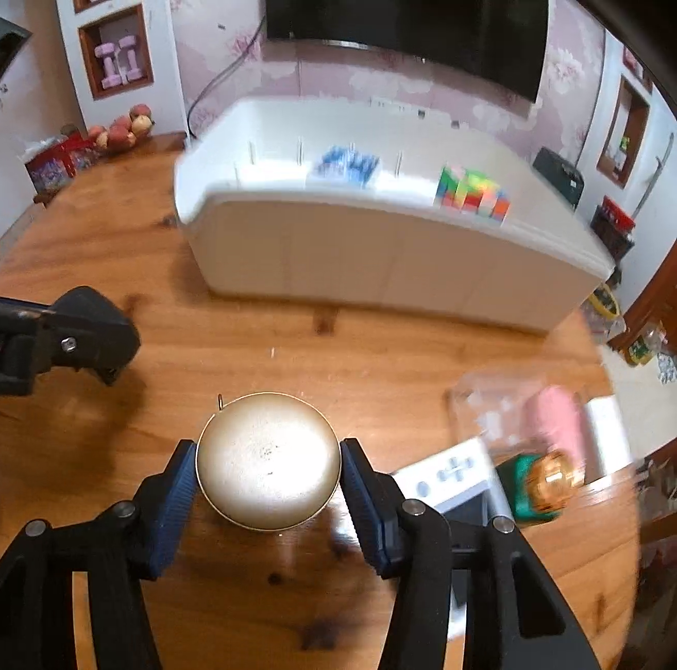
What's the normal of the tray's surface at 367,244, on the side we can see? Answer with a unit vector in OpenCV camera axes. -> x=0.00, y=0.84, z=-0.55
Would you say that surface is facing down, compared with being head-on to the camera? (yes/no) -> yes
